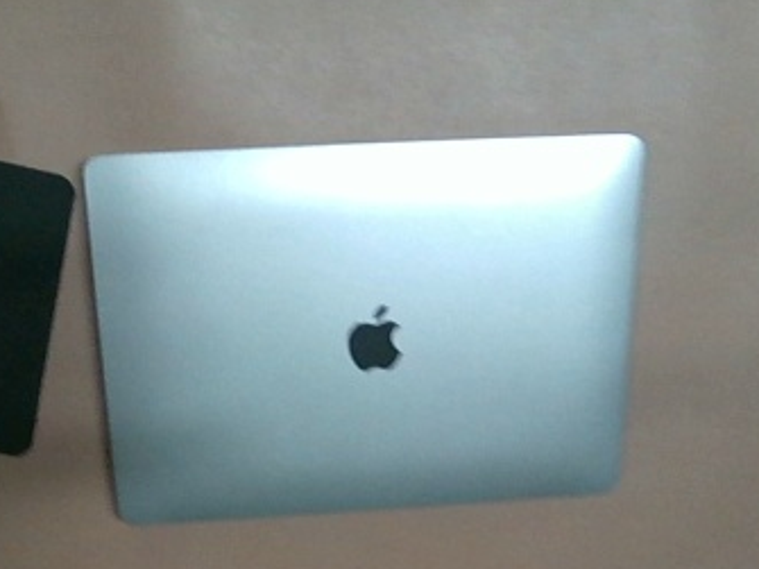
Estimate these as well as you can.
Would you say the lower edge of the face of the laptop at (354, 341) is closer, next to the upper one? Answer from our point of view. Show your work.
Normal (right, down, forward): (0.20, 0.15, -0.97)
Result: nope

